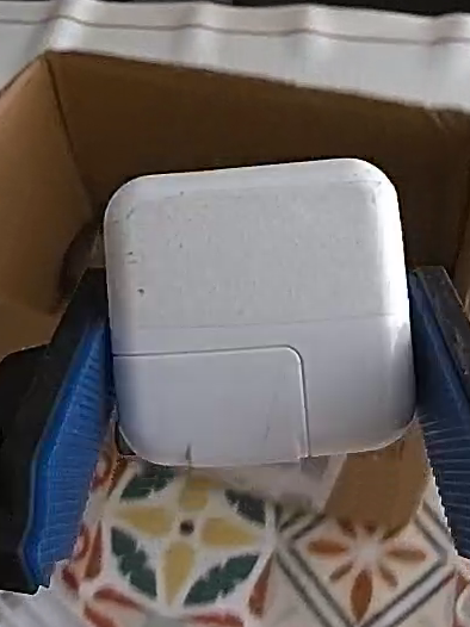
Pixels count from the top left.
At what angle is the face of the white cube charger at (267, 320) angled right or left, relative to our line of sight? 1 deg left
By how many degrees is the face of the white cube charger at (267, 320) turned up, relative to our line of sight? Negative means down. 0
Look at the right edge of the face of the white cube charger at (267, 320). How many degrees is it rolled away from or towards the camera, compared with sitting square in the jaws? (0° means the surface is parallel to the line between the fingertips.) 2 deg towards the camera
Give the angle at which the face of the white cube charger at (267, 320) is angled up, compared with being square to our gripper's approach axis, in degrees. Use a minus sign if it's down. 33
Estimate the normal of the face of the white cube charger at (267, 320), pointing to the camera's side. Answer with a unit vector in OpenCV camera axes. [-0.06, -0.02, -1.00]
